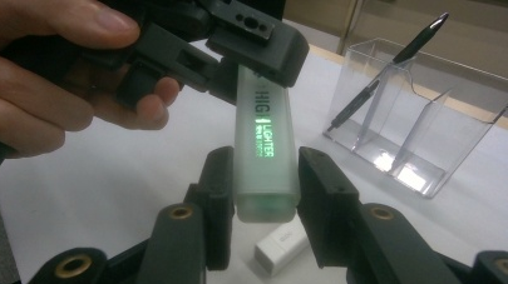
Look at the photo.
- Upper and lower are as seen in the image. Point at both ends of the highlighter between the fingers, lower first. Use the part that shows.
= (269, 222) and (260, 65)
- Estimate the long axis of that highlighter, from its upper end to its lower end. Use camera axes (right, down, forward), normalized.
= x=0.03, y=0.80, z=-0.59
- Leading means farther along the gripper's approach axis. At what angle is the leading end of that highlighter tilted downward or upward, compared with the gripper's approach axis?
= 37 degrees up.
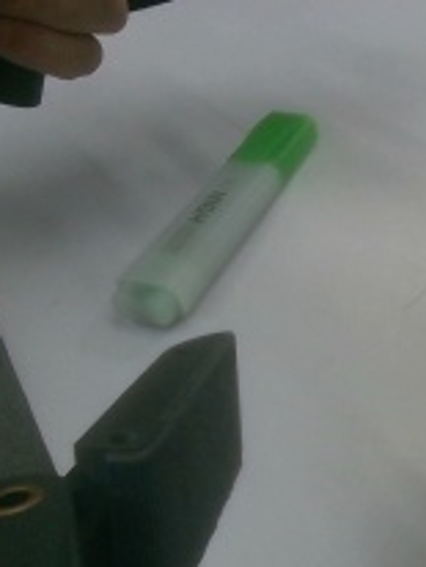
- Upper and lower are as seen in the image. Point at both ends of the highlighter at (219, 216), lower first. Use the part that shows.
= (136, 323) and (302, 110)
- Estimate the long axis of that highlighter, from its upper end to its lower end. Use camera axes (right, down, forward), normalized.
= x=-0.46, y=0.67, z=-0.58
